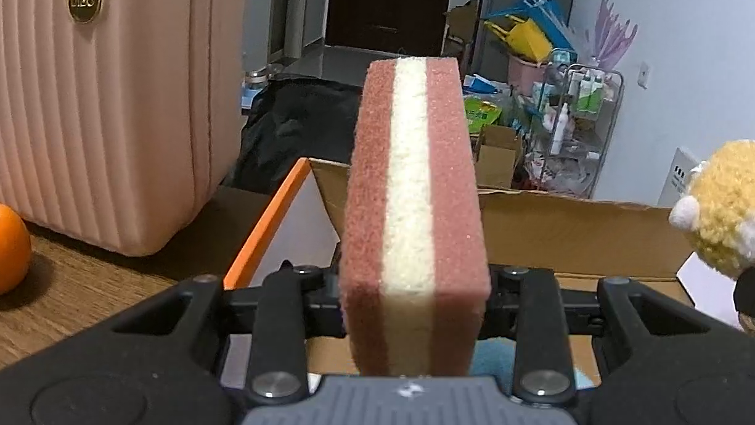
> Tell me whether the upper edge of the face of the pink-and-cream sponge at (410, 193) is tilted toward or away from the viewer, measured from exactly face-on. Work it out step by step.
Normal (right, down, forward): (-0.10, -0.67, -0.74)
Result: away
